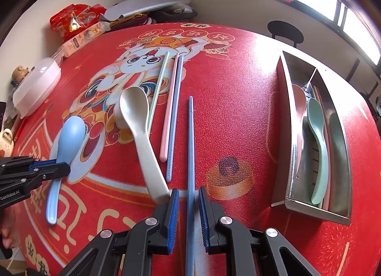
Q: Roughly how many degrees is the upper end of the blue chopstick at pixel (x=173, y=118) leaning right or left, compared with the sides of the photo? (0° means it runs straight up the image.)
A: Right by 6°.
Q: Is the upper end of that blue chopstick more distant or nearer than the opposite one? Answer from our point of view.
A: More distant.
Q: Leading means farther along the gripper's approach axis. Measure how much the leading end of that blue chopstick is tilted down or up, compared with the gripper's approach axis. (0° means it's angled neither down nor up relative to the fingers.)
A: Up by 52°.
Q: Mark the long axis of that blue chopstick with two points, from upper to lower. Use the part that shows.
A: (x=181, y=55) and (x=168, y=182)
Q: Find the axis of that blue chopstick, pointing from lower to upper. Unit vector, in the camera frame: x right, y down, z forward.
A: [0.02, -0.85, 0.52]
